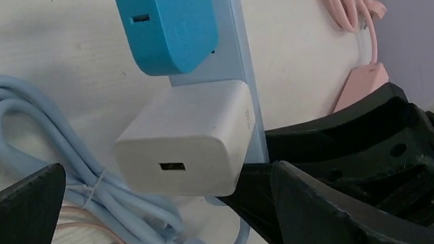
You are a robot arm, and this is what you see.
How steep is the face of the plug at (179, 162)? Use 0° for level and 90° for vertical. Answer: 64 degrees
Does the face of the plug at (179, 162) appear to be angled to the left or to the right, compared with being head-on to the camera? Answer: To the left
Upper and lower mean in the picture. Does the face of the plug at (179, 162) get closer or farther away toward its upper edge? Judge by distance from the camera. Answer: Closer
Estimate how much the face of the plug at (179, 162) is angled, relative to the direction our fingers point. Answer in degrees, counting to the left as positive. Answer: 18
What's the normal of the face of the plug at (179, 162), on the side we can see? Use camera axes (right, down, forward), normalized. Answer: x=-0.21, y=0.51, z=-0.84
